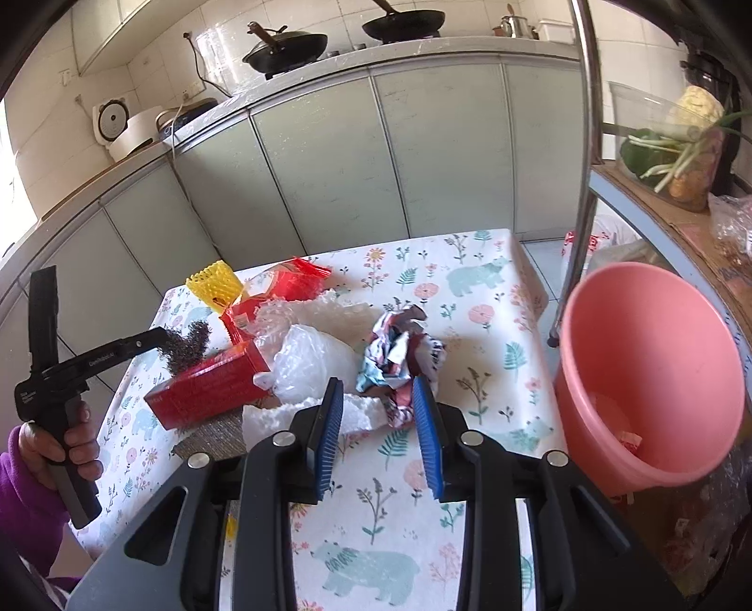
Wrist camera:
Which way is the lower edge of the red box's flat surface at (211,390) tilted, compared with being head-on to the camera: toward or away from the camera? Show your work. Normal (right, down, forward): [0.13, 0.22, -0.97]
Result: away
